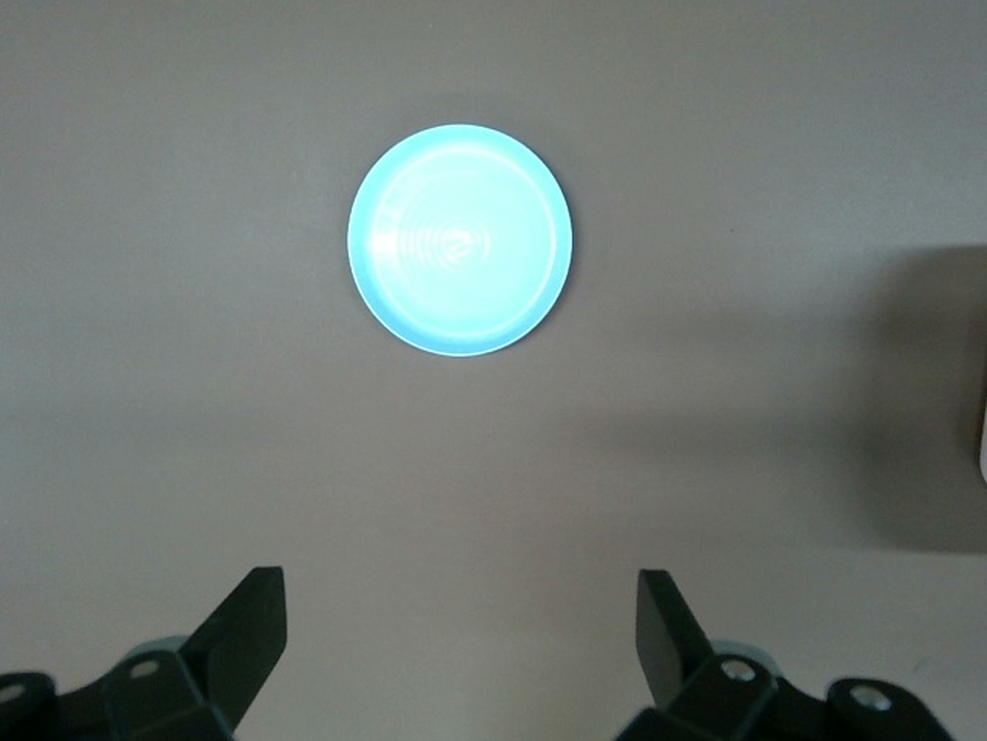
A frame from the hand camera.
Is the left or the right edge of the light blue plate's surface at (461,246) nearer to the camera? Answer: right
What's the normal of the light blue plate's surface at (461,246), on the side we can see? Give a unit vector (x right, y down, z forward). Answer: [-0.09, 0.18, -0.98]
